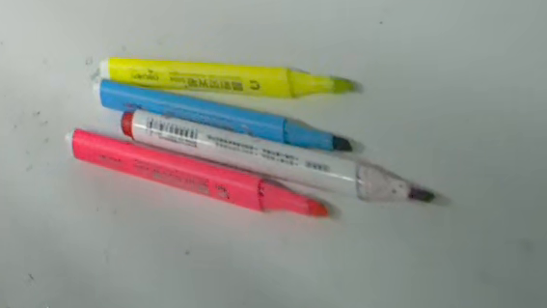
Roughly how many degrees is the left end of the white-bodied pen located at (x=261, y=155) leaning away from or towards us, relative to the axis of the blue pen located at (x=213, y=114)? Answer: 3° towards
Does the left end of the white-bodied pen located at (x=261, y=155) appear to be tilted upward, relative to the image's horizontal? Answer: Yes
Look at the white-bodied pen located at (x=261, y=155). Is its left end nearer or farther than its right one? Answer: Farther
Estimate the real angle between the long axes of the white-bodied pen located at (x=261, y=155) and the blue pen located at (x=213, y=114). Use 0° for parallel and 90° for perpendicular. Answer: 3°
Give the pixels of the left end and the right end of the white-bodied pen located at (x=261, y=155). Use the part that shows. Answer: (x=122, y=121) and (x=434, y=198)
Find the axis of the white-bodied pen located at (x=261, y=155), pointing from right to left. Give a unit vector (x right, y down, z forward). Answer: x=-0.98, y=-0.12, z=0.15
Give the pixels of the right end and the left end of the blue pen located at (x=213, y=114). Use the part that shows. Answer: (x=351, y=145) and (x=97, y=88)
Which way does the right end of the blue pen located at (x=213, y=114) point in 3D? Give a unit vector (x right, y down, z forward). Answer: x=0.97, y=0.13, z=-0.20
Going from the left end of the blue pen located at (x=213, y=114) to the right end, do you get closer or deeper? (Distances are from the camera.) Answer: Closer
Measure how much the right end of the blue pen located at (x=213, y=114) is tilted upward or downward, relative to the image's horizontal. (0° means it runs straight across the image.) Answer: 13° down
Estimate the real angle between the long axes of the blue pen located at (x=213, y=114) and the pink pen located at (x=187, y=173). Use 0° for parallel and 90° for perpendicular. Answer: 1°
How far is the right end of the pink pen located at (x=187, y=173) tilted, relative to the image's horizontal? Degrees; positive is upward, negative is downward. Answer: -15
